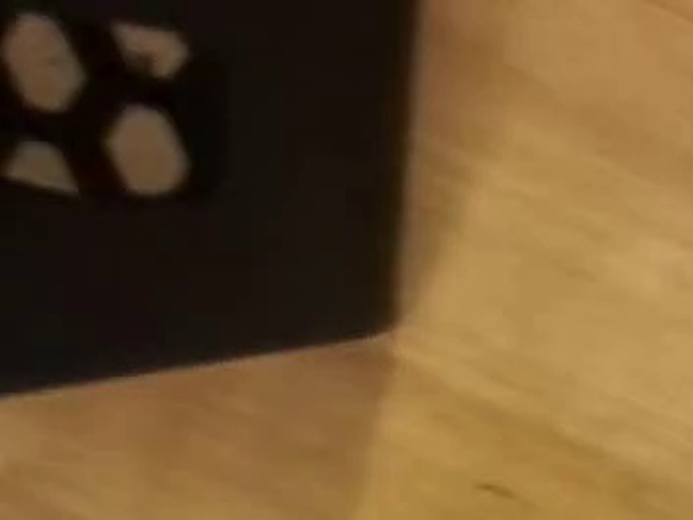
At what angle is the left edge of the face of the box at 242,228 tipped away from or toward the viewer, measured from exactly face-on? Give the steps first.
Normal (right, down, forward): [0.83, 0.19, -0.53]
Result: 55 deg toward the viewer.
